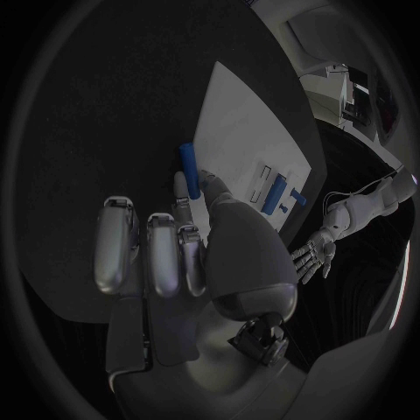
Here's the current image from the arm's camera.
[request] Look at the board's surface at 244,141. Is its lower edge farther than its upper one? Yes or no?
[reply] yes
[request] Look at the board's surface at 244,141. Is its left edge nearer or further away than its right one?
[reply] nearer
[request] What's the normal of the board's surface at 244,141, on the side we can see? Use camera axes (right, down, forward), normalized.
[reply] (0.44, 0.55, -0.71)
